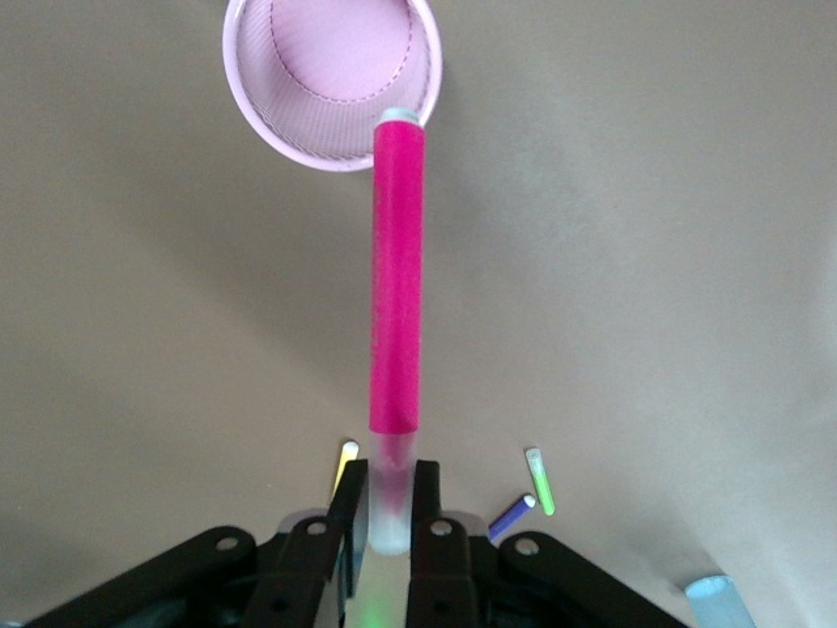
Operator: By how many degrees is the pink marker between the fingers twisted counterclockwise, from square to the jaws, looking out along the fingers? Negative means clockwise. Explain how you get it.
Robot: Ends: lower (391, 554); upper (401, 109)
Axis, upper to lower (right, down, forward): x=-0.03, y=0.99, z=0.17
Fingers: x=0.01, y=-0.08, z=1.00
Result: -3
